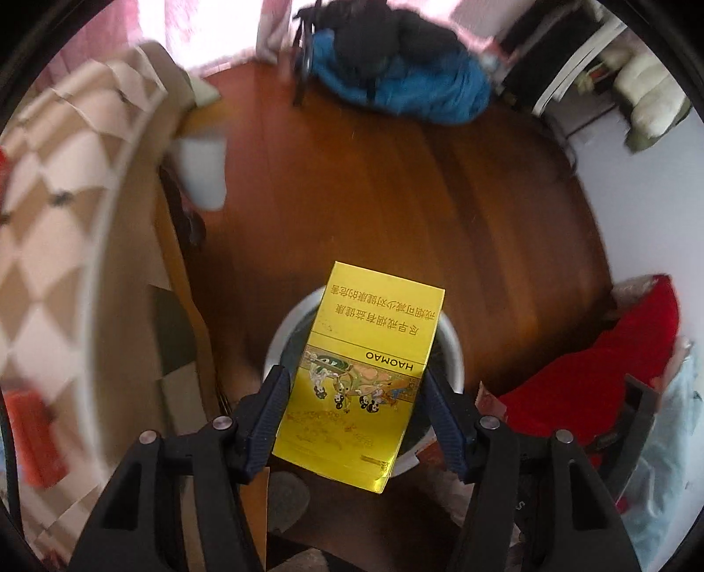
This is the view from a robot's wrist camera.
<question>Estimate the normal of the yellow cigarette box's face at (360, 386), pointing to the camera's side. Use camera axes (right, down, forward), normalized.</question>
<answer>(-0.12, -0.32, -0.94)</answer>
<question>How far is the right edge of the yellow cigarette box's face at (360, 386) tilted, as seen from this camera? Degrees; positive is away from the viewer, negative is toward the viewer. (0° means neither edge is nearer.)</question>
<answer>-5</answer>
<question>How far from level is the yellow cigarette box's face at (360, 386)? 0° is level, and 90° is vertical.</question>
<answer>25 deg.</answer>
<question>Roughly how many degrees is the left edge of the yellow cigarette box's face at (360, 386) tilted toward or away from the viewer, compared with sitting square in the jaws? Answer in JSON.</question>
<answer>{"direction": "away", "degrees": 7}</answer>
